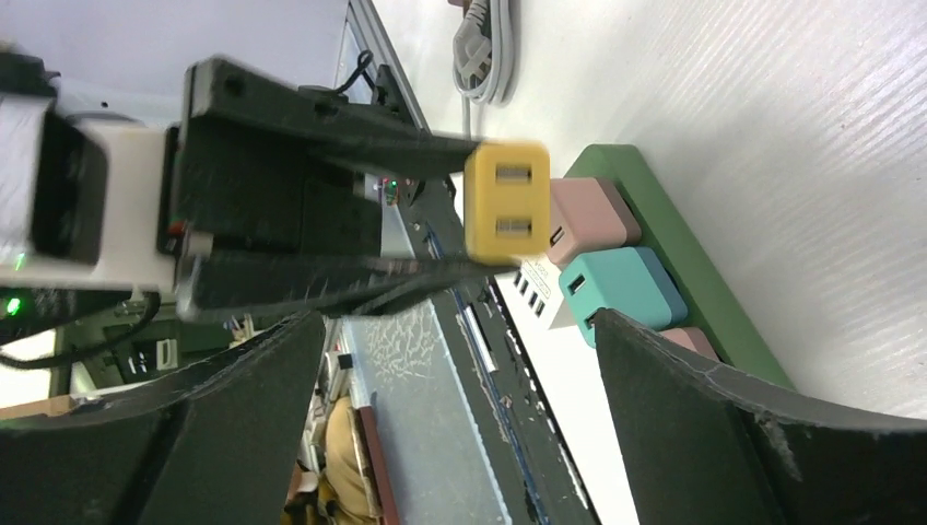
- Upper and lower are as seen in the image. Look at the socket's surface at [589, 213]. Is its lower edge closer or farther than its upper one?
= closer
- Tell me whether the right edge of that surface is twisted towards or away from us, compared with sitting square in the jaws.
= away
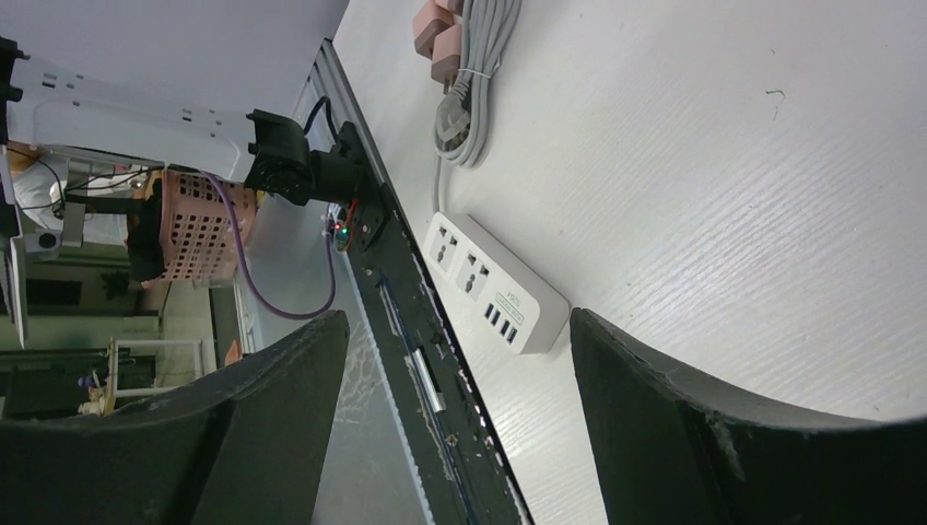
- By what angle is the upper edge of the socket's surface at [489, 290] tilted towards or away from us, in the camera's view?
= 1° away
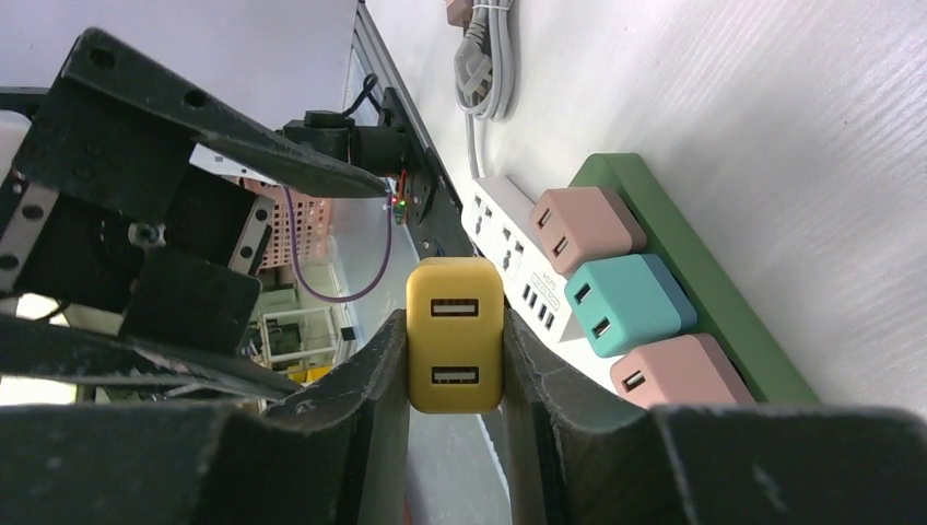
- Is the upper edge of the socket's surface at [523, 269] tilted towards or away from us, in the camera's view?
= towards
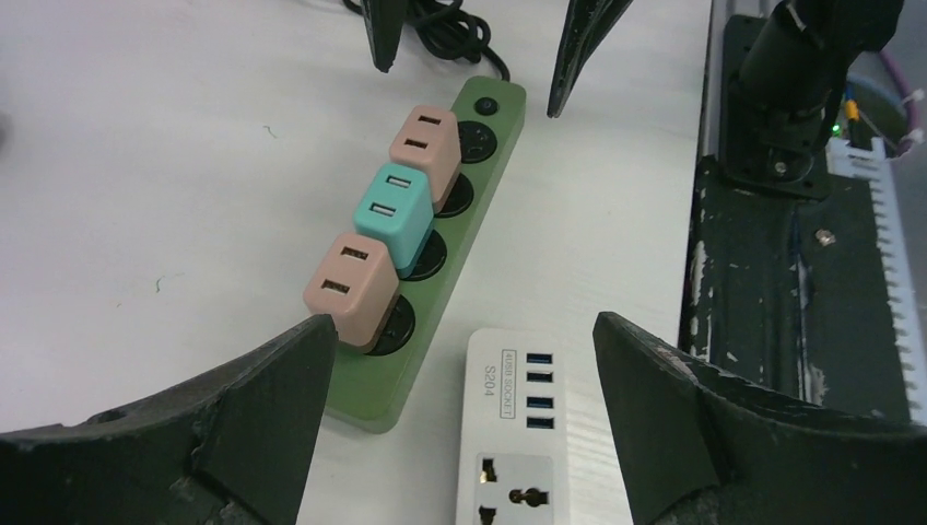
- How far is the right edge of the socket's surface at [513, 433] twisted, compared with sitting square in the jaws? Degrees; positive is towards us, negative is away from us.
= -1
